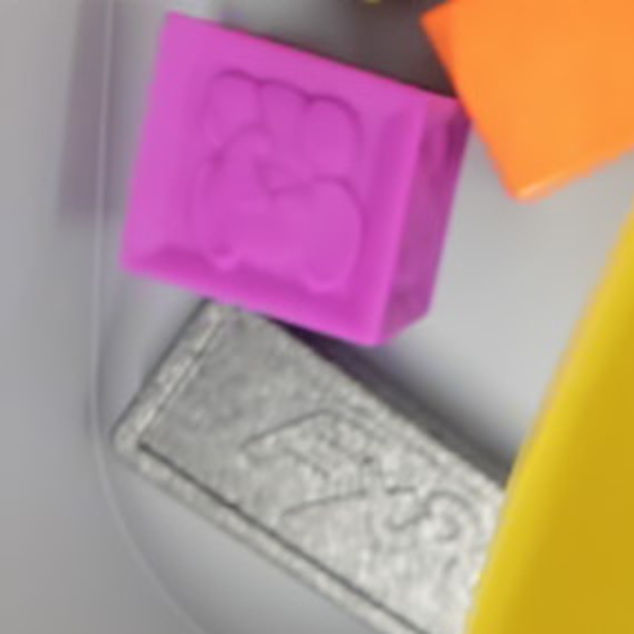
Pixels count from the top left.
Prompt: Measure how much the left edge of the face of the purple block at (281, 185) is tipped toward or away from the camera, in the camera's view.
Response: away by 19 degrees

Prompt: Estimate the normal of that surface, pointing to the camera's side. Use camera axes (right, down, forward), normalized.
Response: (-0.30, 0.10, -0.95)

